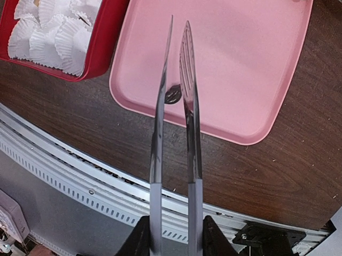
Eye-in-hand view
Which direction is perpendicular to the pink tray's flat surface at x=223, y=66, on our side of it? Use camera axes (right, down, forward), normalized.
[-0.10, 0.36, -0.93]

